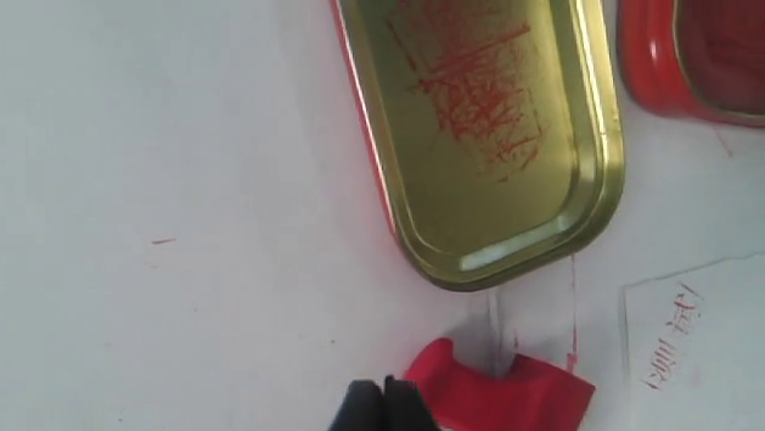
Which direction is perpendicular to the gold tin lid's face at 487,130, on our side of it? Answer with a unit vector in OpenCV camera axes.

(0.44, 0.00, -0.90)

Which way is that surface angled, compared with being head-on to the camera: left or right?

Right

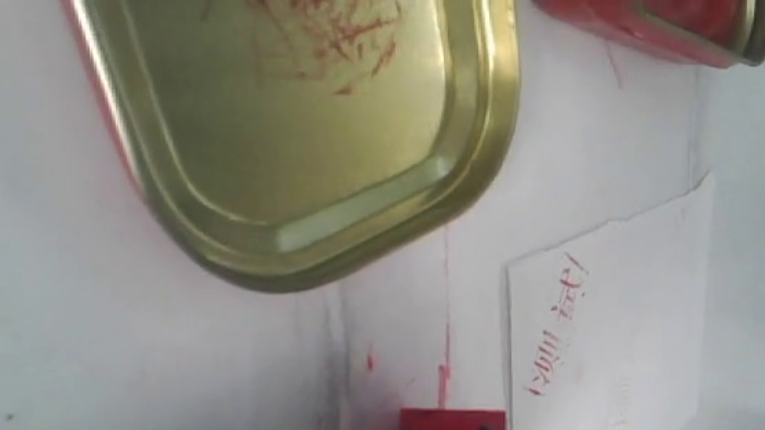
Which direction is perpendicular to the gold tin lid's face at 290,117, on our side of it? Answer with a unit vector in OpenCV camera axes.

(0.70, 0.04, -0.71)

